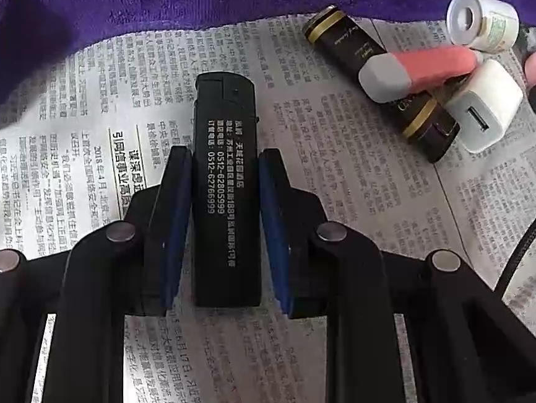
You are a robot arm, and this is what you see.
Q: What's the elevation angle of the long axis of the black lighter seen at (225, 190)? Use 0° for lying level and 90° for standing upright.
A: 3 degrees
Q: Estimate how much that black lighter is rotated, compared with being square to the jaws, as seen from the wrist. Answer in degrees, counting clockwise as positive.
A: -1
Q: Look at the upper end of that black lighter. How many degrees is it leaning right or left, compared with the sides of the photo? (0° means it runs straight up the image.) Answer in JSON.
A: {"direction": "left", "degrees": 1}
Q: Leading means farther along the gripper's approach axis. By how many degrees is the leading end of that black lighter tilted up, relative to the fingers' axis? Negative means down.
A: 46
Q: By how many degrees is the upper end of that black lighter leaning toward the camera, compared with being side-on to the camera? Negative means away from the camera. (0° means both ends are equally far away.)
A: -11
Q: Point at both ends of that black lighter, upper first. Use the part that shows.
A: (223, 71) and (227, 308)
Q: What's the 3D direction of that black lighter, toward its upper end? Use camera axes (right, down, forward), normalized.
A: x=-0.05, y=-0.99, z=0.14
